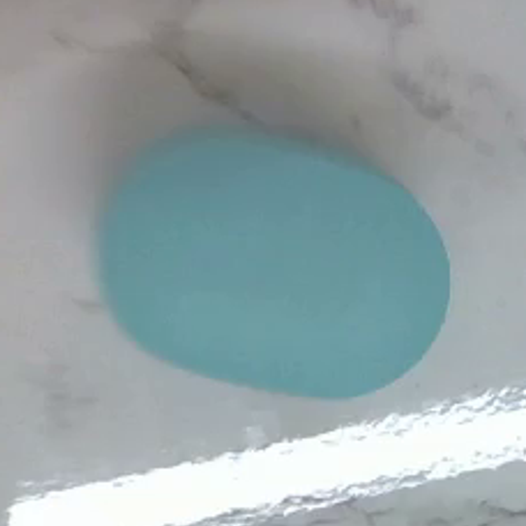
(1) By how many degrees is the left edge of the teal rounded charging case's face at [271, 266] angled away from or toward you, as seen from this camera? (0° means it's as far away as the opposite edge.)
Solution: 7 deg toward
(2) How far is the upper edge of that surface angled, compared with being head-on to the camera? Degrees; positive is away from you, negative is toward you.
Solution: -19
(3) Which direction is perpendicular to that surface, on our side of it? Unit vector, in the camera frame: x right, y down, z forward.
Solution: (0.11, 0.32, -0.94)
